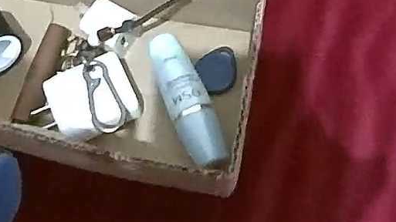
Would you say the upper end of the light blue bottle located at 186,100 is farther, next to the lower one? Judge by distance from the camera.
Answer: yes
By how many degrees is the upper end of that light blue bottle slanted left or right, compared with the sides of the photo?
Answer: left by 22 deg
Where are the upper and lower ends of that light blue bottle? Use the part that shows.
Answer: 159,34 and 214,166
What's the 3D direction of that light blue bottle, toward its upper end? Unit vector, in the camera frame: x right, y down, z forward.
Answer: [-0.37, -0.88, 0.31]
